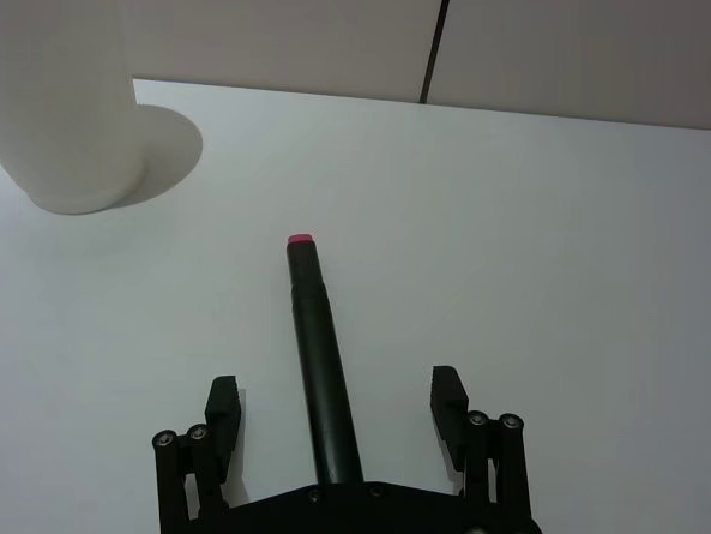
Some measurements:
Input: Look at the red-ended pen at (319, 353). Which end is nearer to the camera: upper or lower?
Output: lower
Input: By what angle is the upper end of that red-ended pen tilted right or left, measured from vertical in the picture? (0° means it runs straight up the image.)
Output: left by 10°
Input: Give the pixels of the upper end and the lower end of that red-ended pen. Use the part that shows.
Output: (297, 234) and (343, 485)
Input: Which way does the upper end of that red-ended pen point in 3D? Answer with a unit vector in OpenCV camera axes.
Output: x=-0.21, y=-0.81, z=0.54
